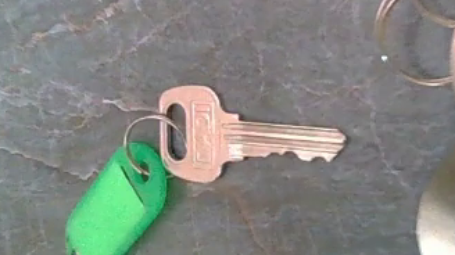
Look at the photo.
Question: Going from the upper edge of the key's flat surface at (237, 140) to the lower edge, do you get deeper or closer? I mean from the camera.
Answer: deeper

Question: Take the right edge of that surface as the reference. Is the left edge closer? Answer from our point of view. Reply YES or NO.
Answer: NO

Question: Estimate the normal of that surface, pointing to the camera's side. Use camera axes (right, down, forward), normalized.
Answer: (-0.59, 0.15, -0.79)

